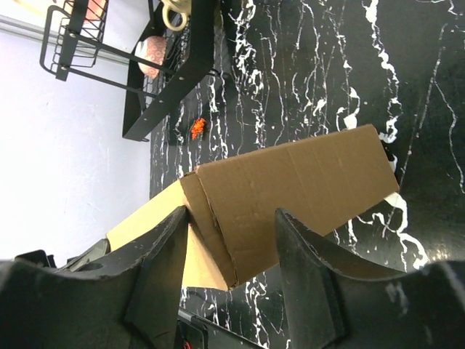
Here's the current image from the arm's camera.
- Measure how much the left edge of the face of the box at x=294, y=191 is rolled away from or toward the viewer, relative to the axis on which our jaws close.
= Toward the viewer by 32°.
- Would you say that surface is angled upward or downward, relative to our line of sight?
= Upward.
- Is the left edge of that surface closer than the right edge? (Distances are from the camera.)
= Yes.
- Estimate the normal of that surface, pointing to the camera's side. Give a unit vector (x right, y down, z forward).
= [0.52, -0.25, -0.82]
